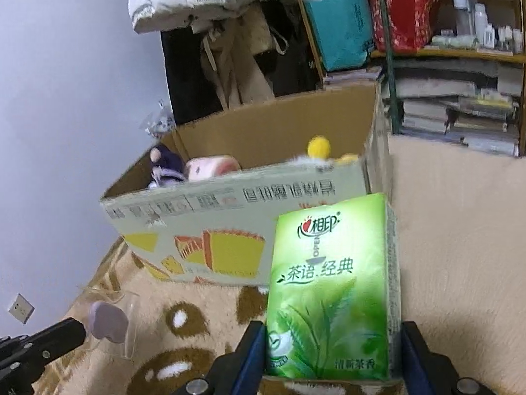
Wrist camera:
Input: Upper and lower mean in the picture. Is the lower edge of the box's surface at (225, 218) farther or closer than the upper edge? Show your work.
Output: Normal (right, down, forward): x=-0.33, y=0.63, z=-0.71
Result: Farther.
